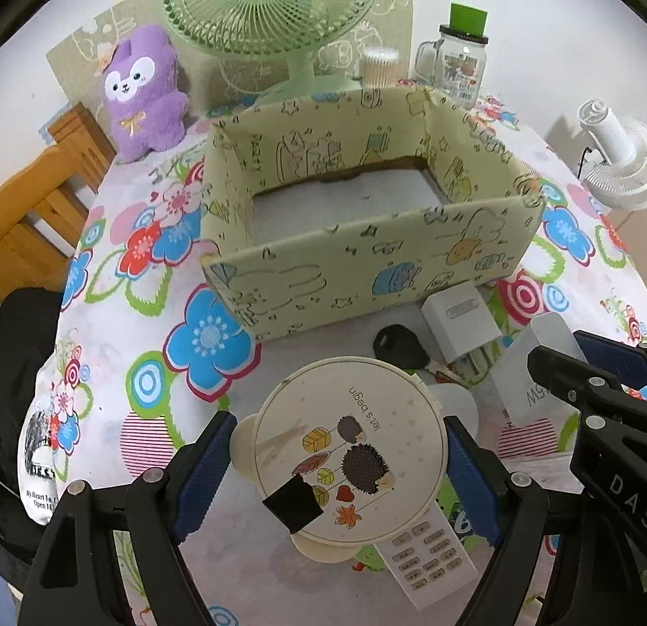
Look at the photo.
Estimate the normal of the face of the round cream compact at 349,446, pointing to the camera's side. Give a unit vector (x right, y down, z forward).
x=-0.09, y=-0.37, z=-0.93
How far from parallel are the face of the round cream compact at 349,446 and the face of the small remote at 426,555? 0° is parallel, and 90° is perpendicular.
5°
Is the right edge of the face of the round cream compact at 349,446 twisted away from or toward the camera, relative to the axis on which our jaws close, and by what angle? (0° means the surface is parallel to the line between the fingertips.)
toward by 4°
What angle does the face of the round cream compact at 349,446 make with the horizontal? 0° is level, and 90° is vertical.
3°
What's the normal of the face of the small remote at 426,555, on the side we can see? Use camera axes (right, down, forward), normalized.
x=-0.08, y=-0.44, z=-0.89
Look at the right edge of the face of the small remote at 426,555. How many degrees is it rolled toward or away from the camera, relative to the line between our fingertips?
toward by 3°
